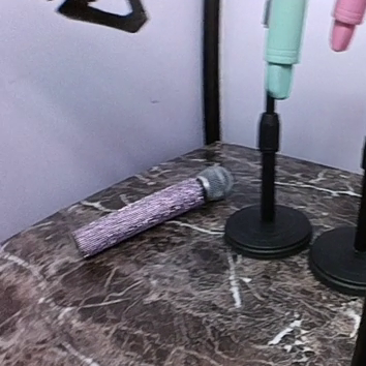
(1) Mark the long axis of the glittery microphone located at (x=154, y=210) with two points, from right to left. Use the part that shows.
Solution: (x=232, y=176) and (x=77, y=247)
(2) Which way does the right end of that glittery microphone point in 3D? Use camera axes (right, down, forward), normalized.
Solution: x=0.84, y=-0.33, z=0.44
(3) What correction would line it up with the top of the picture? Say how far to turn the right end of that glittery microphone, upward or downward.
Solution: Turn it 24 deg down.
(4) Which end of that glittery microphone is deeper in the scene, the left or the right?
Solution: Right.
